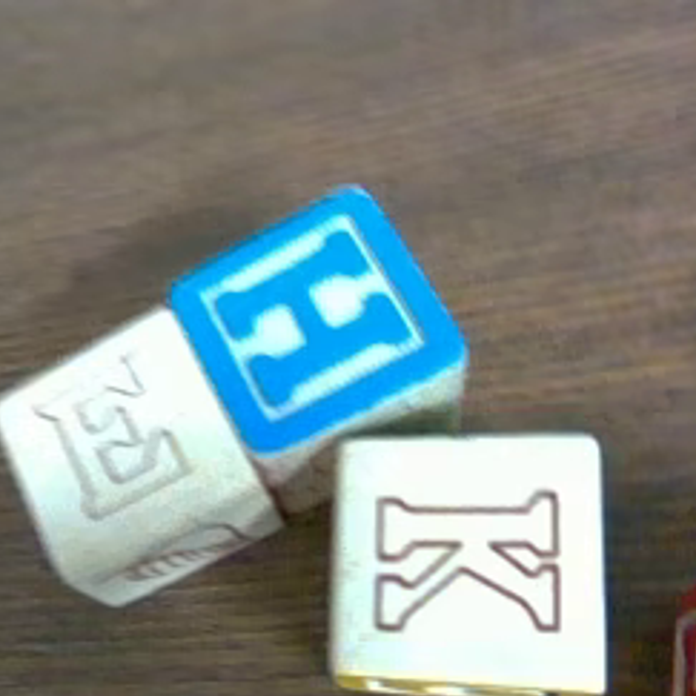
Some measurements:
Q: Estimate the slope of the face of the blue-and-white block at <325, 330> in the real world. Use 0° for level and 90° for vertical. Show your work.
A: Normal (right, down, forward): [-0.07, -0.38, -0.92]
Up: [-0.06, -0.40, -0.92]
Result: 1°
